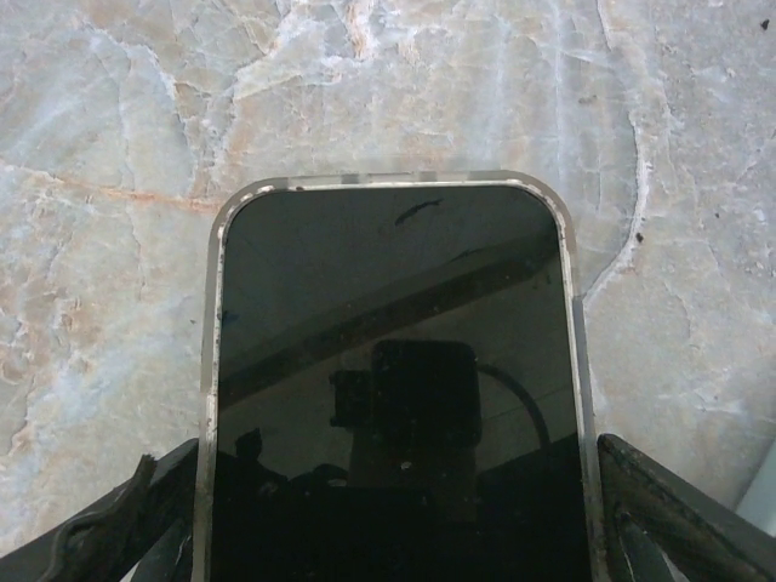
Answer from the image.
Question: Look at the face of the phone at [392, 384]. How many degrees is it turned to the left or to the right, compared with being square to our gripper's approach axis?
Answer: 0°

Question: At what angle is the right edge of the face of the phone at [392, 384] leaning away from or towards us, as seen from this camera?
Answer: Towards by 1°

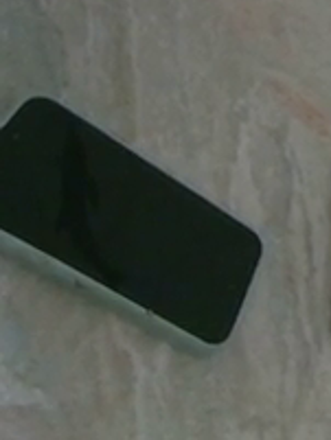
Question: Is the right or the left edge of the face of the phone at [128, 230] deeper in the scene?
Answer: Right

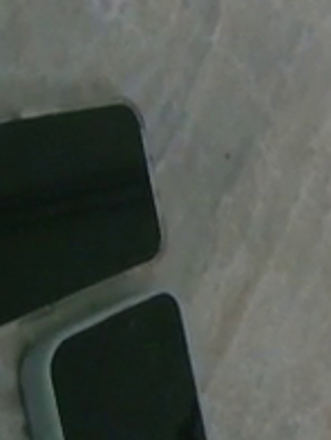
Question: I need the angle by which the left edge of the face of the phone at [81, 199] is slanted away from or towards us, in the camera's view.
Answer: Towards by 50°

